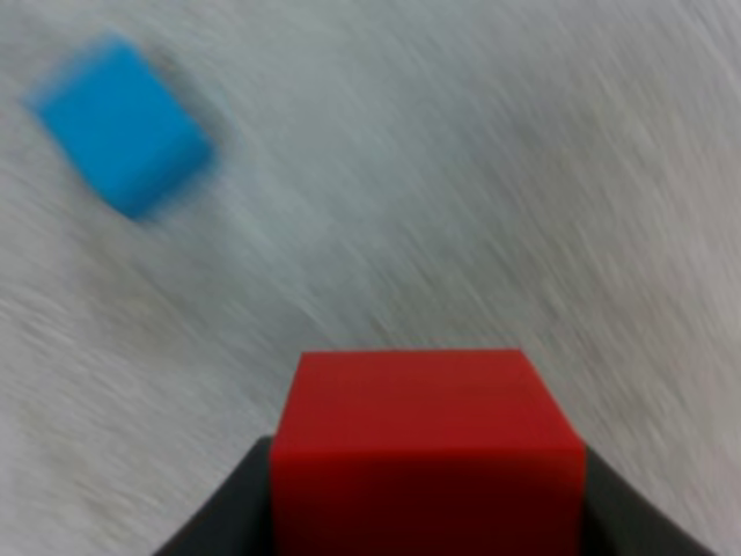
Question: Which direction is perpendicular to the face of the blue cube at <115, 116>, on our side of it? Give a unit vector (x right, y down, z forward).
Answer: [0.08, 0.01, -1.00]

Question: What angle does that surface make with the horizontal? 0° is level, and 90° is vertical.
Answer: 3°

